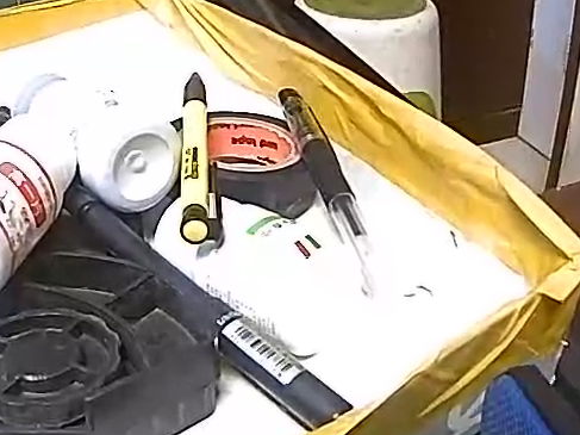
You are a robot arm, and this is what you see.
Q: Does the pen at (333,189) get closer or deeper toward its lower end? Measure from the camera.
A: Closer
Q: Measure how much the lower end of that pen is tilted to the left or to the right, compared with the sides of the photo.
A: Right by 24 degrees
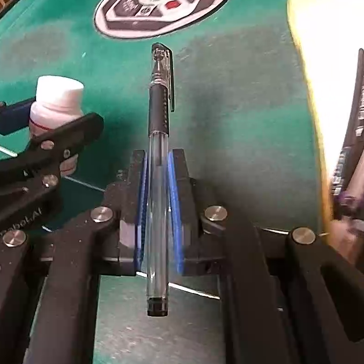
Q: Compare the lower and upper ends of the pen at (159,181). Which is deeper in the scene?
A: Upper
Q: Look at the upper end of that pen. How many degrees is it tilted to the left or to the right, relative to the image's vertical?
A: Right by 1 degree
